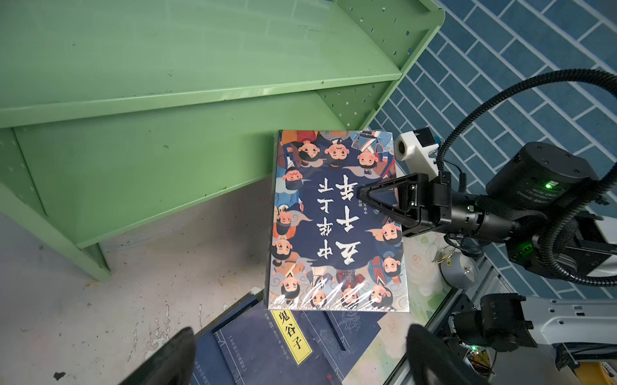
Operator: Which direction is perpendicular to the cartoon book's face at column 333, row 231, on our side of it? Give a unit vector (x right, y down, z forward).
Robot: x=0.10, y=-0.36, z=-0.93
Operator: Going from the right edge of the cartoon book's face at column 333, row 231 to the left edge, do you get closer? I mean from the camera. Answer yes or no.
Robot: Yes.
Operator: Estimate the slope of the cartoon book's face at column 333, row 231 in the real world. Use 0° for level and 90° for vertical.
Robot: 23°.
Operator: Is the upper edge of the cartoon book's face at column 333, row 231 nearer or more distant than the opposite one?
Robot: More distant.
